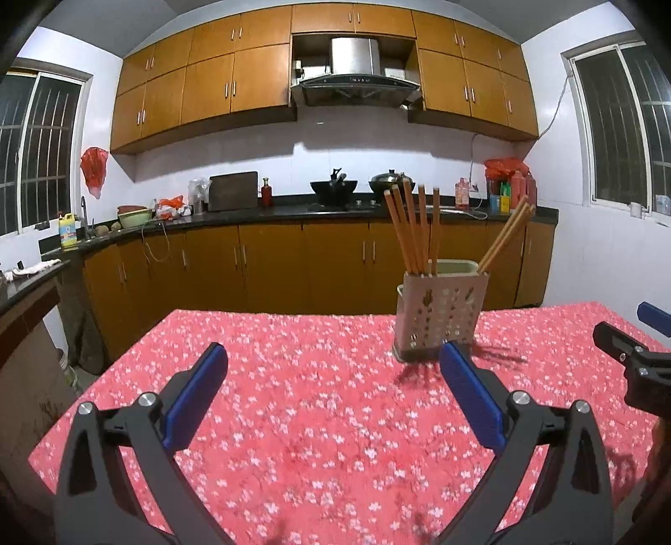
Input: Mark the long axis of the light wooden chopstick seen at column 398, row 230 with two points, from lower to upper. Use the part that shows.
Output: column 409, row 271 and column 386, row 189
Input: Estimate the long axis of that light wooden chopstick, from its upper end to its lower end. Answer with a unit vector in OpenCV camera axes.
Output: (0.36, 0.74, 0.57)
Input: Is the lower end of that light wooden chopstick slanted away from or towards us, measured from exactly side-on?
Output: away from us
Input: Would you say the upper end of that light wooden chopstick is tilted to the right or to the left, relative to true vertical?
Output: to the left
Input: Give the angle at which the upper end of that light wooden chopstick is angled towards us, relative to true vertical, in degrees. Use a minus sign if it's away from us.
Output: 24
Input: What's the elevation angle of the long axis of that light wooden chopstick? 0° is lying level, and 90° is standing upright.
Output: 61 degrees
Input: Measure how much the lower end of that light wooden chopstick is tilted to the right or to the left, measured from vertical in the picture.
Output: to the right by 16 degrees
